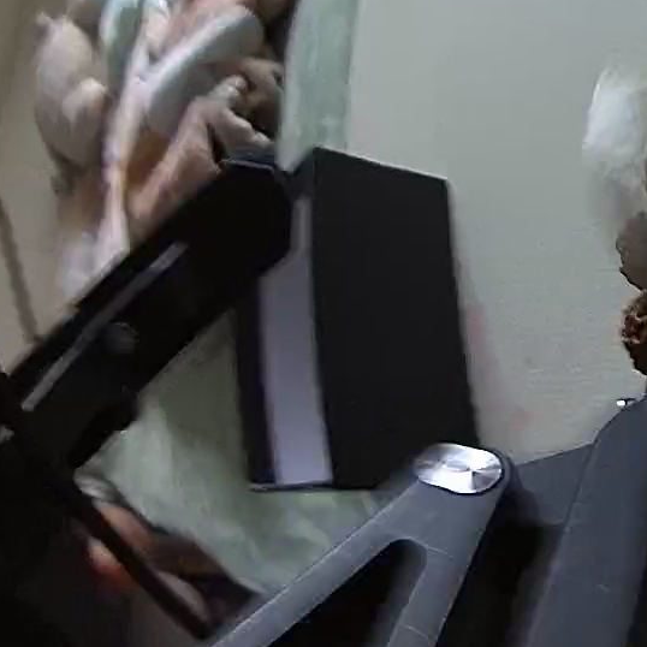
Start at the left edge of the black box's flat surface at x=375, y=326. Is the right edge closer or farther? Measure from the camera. Farther.
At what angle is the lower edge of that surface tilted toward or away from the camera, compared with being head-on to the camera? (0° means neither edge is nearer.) 14 degrees toward.
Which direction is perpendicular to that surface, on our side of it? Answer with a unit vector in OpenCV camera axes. [0.39, -0.21, -0.90]
